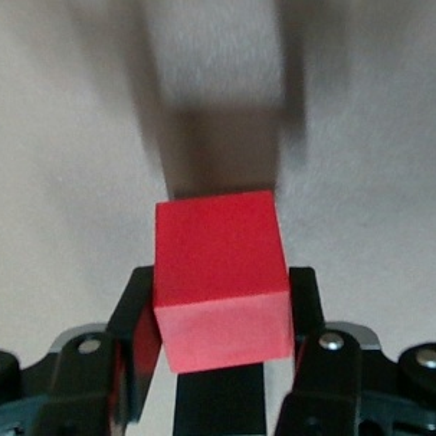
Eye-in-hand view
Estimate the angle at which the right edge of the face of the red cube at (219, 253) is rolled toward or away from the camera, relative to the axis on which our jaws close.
toward the camera by 1°

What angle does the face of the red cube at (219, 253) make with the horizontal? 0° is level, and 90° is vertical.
85°

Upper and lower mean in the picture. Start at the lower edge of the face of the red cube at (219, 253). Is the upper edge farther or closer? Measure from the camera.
farther

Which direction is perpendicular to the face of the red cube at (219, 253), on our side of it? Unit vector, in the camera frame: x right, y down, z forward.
(-0.07, -0.65, -0.75)

